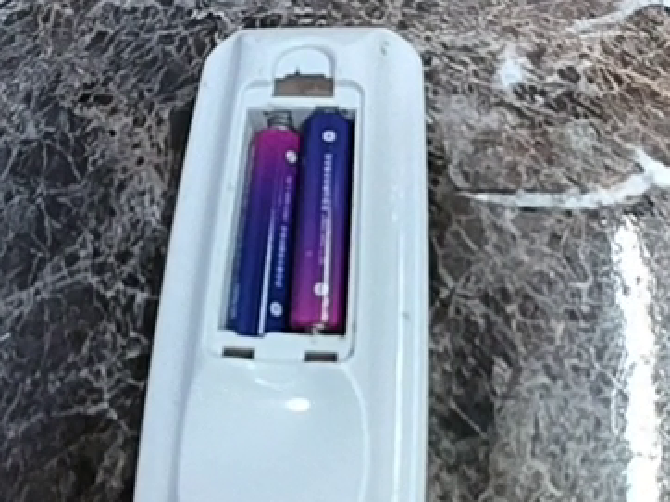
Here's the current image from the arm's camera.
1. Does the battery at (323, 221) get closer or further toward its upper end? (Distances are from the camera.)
Further.
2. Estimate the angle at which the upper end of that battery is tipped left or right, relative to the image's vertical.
3° right.
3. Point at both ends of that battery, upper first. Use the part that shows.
(329, 109) and (317, 333)
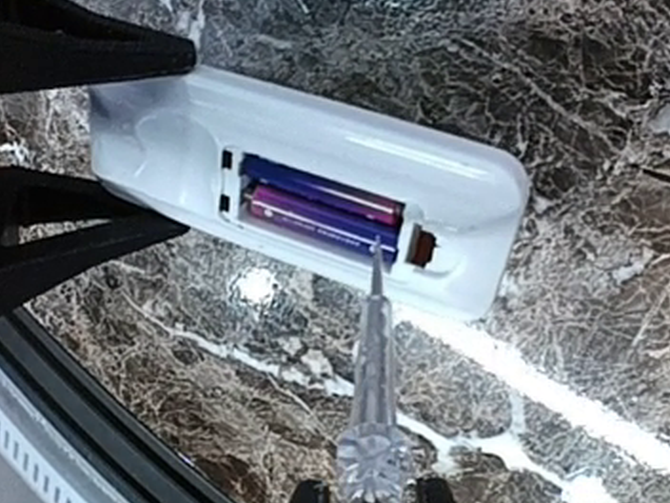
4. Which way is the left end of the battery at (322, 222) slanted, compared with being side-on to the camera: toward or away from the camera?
Away.
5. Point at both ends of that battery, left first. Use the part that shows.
(246, 198) and (398, 247)
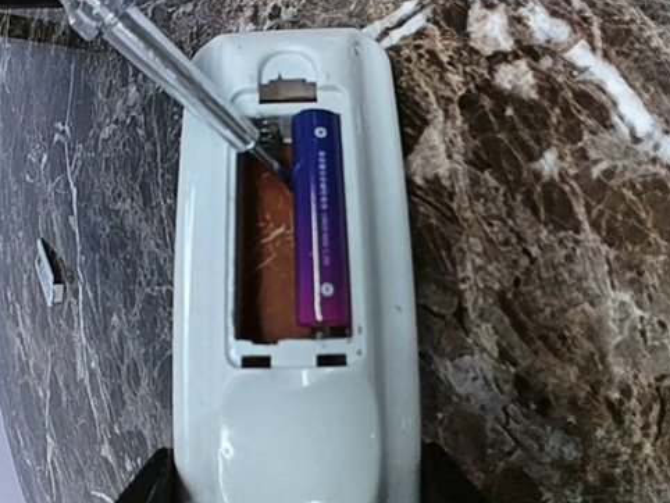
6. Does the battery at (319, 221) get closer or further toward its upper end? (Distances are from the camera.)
Further.
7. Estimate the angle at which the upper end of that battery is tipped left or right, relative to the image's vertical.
2° left.
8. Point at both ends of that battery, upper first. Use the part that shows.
(314, 109) and (322, 333)
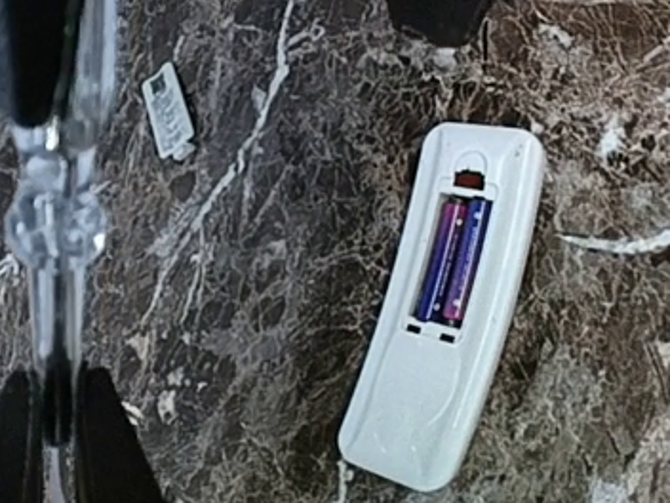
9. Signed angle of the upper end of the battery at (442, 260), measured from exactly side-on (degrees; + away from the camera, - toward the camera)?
2
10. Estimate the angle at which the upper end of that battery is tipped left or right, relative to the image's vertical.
14° right.
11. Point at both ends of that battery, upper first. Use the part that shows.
(456, 198) and (425, 322)
